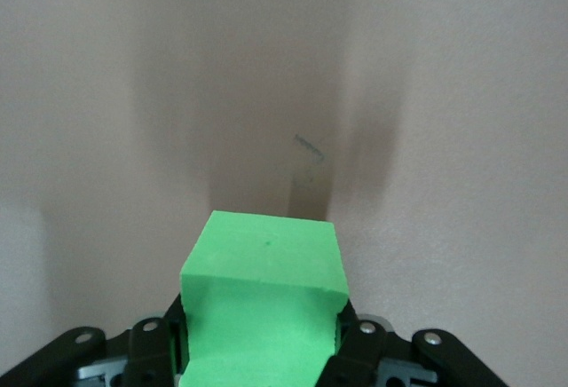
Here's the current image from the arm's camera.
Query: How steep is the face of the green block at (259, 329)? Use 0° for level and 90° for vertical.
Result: 5°.
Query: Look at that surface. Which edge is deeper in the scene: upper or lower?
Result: The lower edge.
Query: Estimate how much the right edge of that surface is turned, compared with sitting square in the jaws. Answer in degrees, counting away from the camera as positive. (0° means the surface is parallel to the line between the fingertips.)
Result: -6
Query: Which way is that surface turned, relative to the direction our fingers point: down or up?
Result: Down.
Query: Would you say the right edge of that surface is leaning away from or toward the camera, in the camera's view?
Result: Toward the camera.
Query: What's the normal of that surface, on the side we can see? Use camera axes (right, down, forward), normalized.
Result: x=-0.12, y=0.32, z=-0.94
